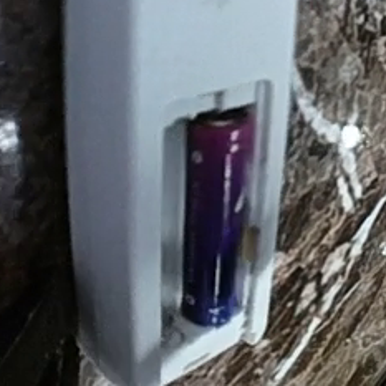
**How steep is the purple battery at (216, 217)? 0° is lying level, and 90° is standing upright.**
2 degrees

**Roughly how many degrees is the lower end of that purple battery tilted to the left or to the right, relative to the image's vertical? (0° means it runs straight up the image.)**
4 degrees to the left

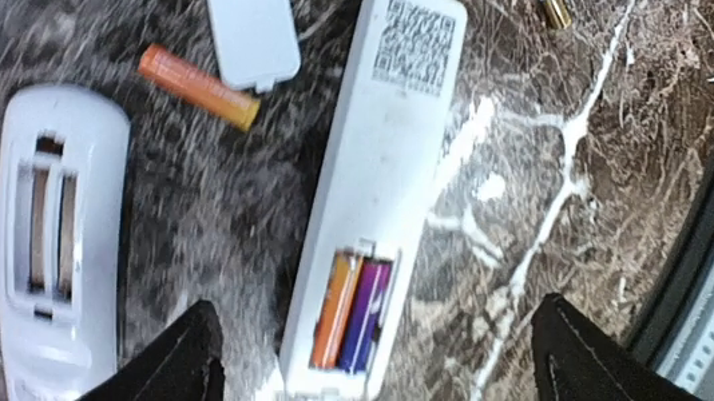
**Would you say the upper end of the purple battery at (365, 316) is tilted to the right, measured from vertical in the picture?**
yep

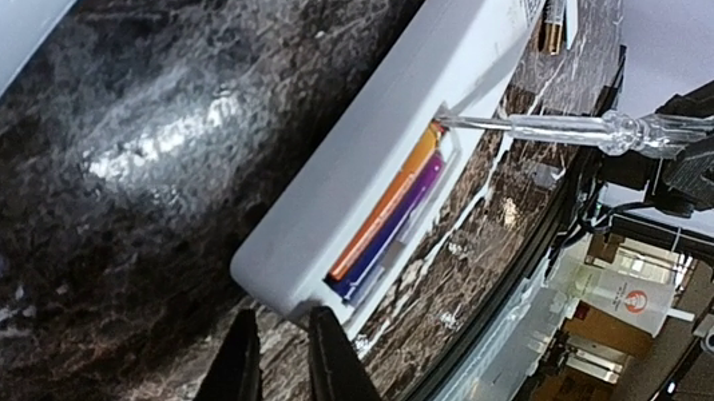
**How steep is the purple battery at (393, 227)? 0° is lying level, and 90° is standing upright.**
2 degrees

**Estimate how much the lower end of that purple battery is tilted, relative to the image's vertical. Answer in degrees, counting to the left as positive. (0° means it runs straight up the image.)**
35

